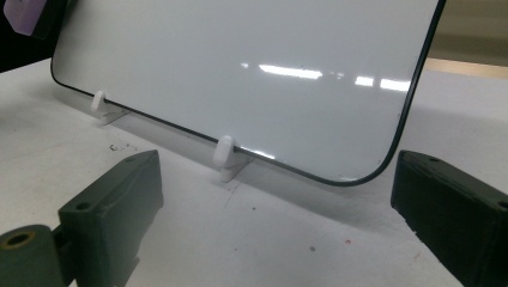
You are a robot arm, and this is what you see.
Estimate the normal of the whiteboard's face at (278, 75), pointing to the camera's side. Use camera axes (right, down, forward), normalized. (-0.45, -0.08, -0.89)
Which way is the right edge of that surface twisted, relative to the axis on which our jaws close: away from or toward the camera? Toward.
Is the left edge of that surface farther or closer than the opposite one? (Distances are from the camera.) Farther.
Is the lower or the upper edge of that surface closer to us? Lower.
